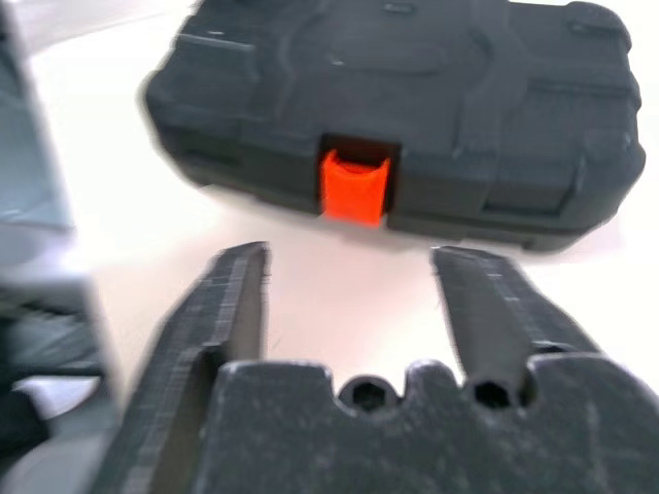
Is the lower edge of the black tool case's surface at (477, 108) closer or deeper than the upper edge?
Closer
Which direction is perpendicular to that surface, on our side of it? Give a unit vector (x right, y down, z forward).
x=0.02, y=-0.44, z=-0.90
